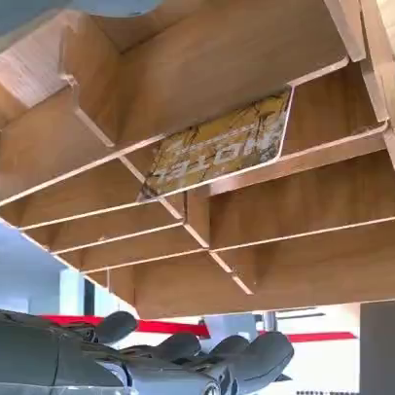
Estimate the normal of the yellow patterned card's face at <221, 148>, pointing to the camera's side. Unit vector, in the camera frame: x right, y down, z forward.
x=-0.52, y=-0.70, z=-0.50

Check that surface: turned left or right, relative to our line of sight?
Left

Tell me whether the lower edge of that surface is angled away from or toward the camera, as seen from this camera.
Toward the camera

